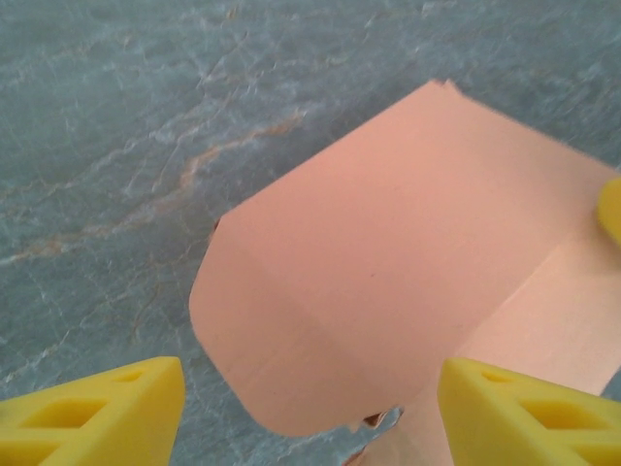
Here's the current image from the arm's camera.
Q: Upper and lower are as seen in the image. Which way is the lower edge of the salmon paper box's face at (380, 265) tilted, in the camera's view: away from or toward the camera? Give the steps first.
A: Normal (right, down, forward): (-0.05, -0.56, -0.83)
Result: toward the camera
